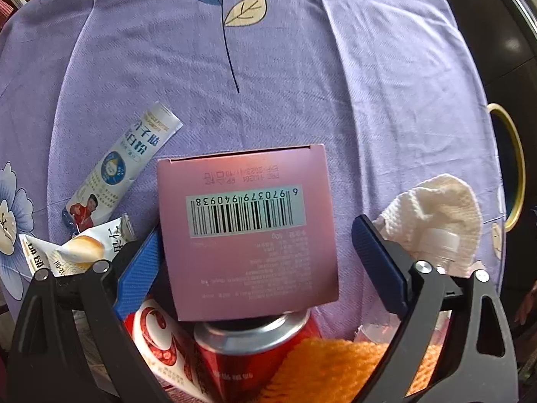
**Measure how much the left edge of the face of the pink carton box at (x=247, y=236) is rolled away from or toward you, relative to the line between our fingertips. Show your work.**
Normal (right, down, forward): (0.13, 0.02, -0.99)
Line between the fingertips: (1.00, 0.00, 0.04)
Result: 5 degrees toward

